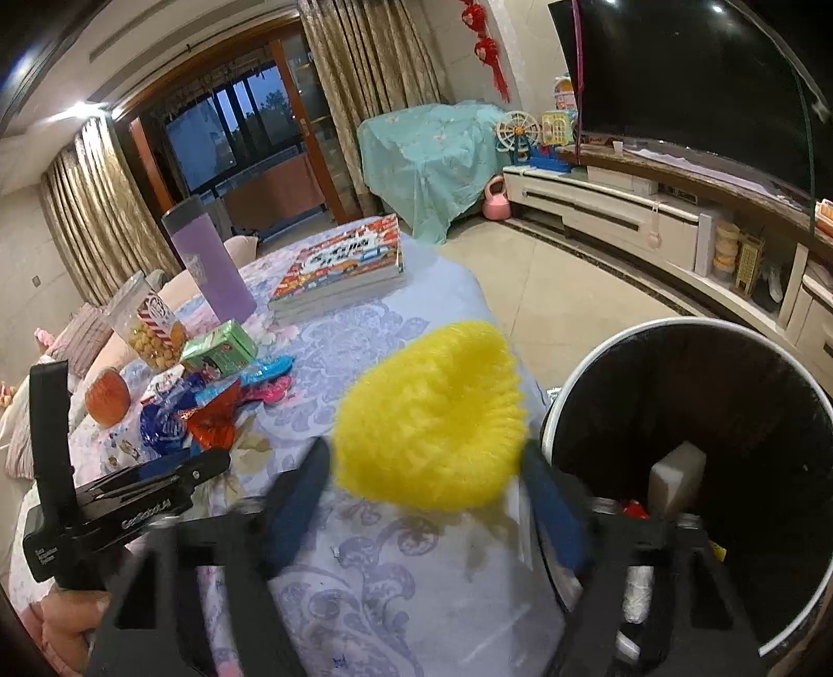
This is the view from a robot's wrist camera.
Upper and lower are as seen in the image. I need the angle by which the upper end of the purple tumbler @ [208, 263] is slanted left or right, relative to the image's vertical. 28° left
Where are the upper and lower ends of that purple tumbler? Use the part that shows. [179, 202] and [242, 322]
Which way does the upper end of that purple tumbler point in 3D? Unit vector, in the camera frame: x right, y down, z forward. [-0.26, -0.77, -0.59]
